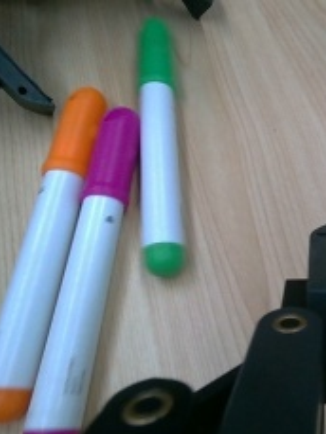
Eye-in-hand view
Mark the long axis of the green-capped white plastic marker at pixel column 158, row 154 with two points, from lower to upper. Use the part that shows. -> column 164, row 276 and column 153, row 19
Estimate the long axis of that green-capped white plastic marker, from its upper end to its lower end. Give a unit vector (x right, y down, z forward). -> (0.03, 0.87, -0.50)
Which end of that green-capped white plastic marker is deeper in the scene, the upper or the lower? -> the upper end
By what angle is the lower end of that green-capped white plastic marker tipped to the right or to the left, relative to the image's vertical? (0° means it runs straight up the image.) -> to the right by 2°
